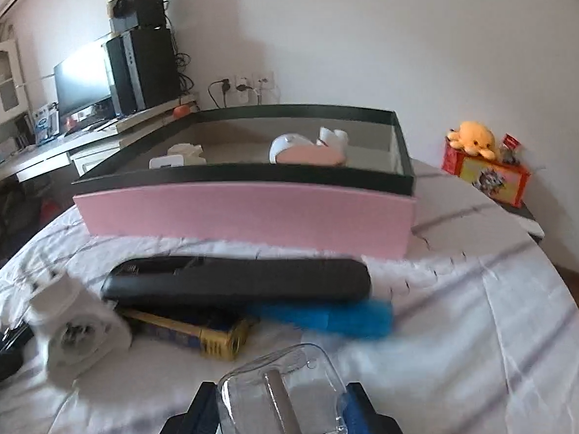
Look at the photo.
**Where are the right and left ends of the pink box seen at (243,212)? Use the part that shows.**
(412,231) and (73,216)

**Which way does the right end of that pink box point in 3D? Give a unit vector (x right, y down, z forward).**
x=0.97, y=0.08, z=-0.25

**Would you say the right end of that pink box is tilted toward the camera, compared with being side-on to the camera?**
yes

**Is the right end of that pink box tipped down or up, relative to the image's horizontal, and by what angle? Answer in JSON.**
{"direction": "down", "degrees": 3}

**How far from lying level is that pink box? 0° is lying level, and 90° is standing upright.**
0 degrees

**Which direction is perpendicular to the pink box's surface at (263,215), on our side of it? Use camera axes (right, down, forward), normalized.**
x=-0.25, y=0.48, z=-0.84

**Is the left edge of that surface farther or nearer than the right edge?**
farther

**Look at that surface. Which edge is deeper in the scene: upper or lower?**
lower

